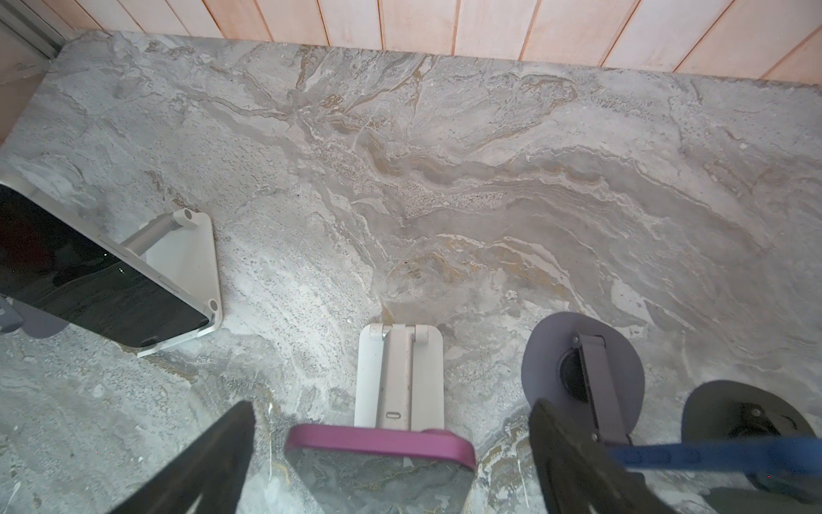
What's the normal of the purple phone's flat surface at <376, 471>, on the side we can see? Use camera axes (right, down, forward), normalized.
(-0.03, 0.59, -0.81)
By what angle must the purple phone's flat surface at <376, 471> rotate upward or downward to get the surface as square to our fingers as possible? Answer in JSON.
{"turn": "up", "degrees": 8}
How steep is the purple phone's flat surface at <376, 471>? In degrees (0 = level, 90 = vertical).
52 deg
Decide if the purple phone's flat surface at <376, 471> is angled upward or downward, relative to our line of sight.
down
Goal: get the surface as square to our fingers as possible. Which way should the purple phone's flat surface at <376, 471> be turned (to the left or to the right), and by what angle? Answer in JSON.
{"turn": "right", "degrees": 6}
